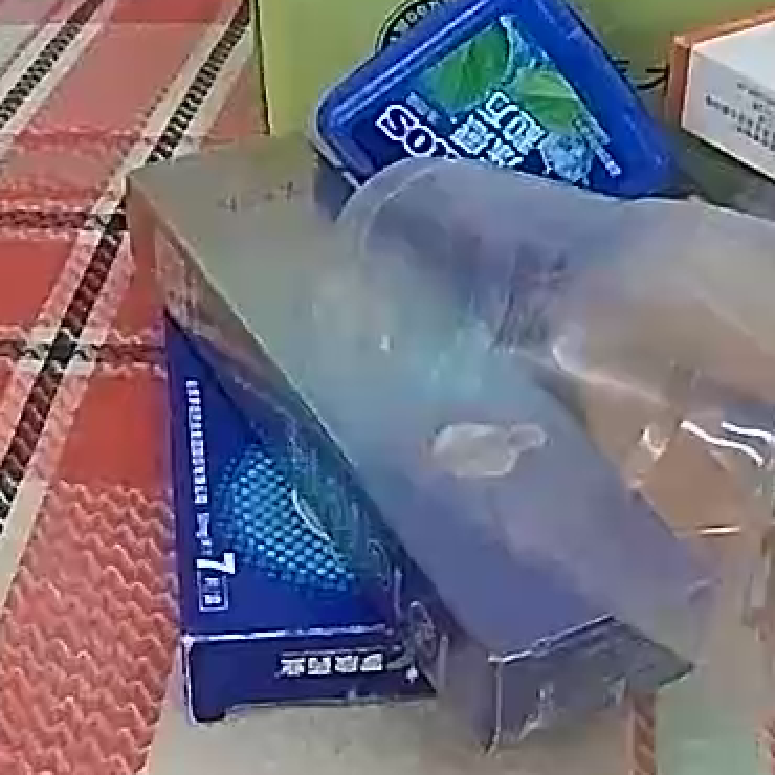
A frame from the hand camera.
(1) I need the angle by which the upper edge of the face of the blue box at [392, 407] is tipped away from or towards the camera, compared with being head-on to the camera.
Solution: away from the camera by 50 deg
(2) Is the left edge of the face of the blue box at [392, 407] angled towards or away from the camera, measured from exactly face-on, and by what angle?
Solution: towards the camera by 2 deg
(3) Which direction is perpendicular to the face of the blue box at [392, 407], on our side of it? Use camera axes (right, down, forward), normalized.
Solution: [0.02, -0.78, -0.63]
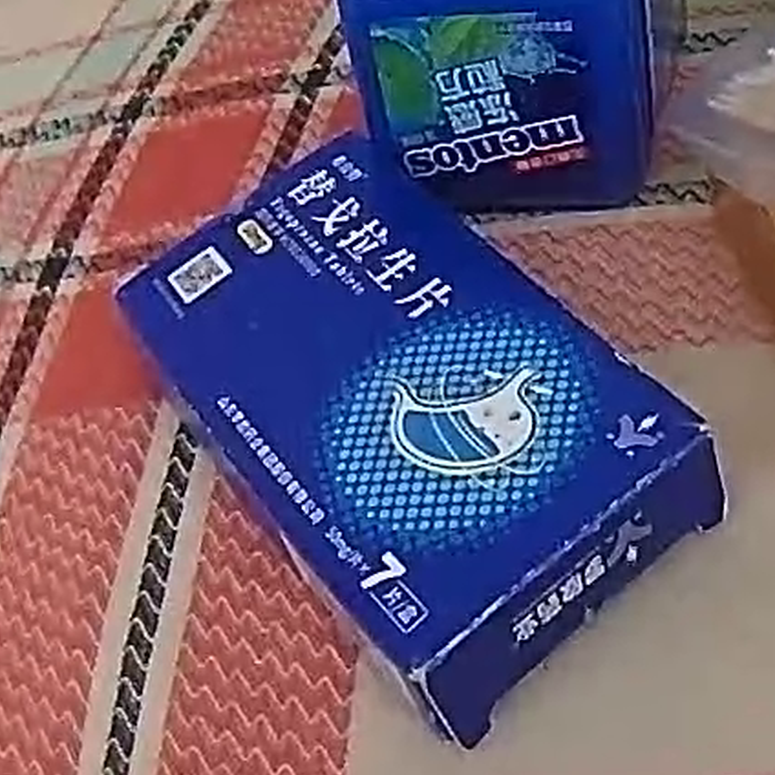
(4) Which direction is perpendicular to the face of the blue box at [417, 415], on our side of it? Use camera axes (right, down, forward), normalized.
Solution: [-0.27, -0.68, -0.68]
